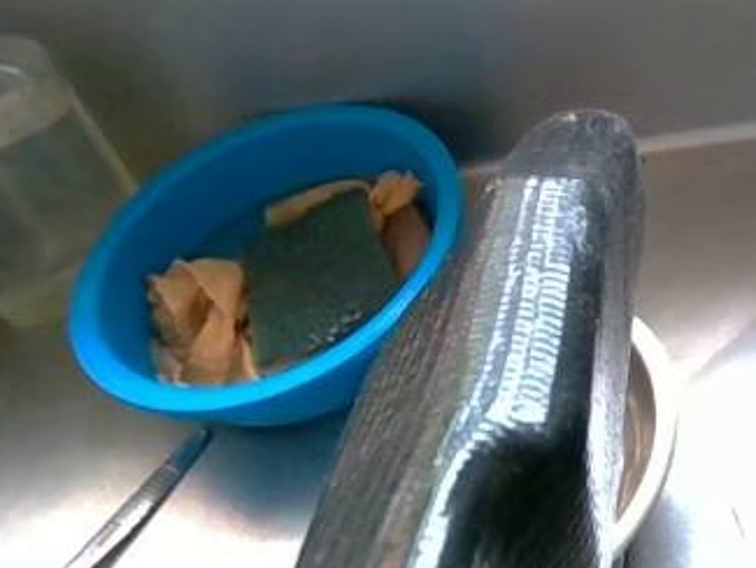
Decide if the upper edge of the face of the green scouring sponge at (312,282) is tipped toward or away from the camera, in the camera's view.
Away.
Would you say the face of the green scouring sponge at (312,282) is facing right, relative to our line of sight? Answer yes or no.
No.
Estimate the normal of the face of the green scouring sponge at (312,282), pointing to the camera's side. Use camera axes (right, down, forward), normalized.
(-0.34, -0.61, -0.71)
